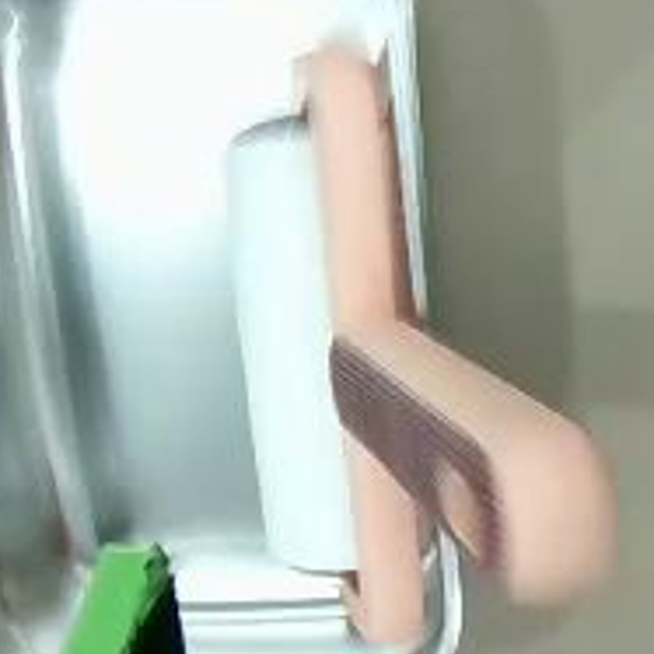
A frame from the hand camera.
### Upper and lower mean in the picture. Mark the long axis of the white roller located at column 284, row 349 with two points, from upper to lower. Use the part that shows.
column 260, row 122 and column 315, row 575

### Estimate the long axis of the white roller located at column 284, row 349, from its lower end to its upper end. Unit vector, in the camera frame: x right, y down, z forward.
(-0.11, -0.98, -0.18)

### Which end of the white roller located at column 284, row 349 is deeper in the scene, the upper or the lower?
Lower.

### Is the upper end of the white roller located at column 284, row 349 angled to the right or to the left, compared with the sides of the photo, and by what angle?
7 degrees left.

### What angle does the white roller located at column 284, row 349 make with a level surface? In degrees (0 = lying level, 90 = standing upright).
0 degrees.

